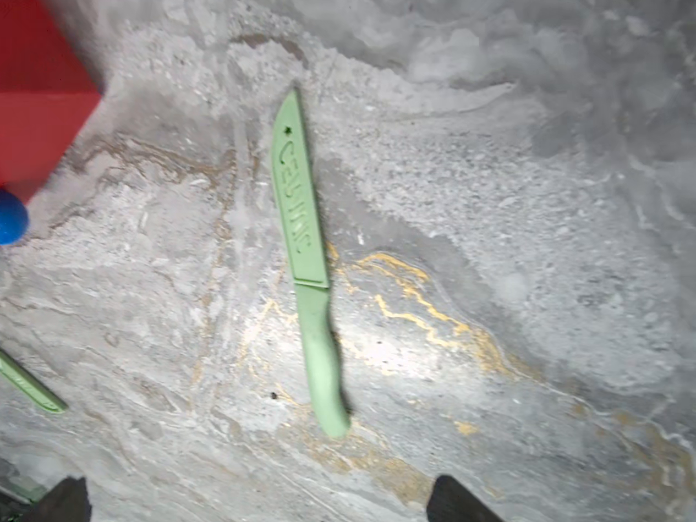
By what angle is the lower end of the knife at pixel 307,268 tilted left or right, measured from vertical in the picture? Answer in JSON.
{"direction": "right", "degrees": 8}
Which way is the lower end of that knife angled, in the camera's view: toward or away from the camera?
Away.
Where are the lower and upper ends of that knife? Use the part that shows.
332,438 and 281,92
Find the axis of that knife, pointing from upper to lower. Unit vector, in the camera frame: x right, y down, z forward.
x=0.12, y=0.95, z=0.28
